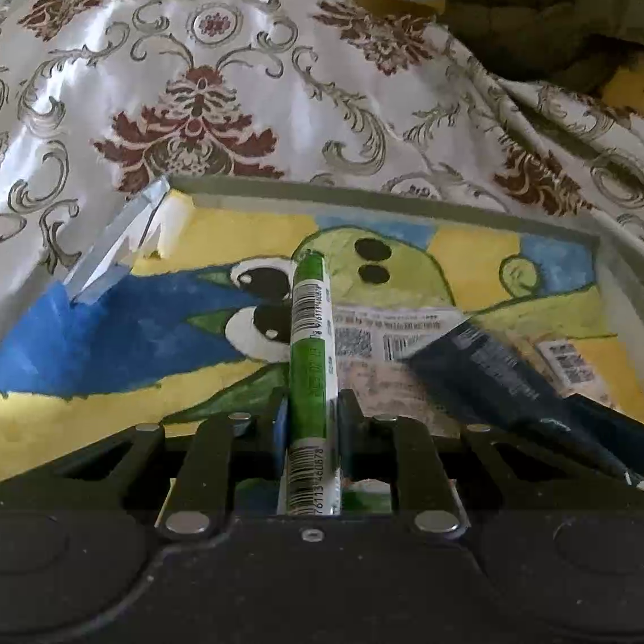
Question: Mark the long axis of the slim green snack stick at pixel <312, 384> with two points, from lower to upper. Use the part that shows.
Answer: <312, 514> and <312, 252>

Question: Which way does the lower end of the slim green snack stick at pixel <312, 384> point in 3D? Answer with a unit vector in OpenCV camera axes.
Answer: x=0.02, y=0.70, z=-0.72

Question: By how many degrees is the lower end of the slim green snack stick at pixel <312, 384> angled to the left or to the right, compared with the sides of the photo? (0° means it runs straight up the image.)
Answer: 0°

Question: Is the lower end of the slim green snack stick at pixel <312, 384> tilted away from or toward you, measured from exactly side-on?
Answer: toward

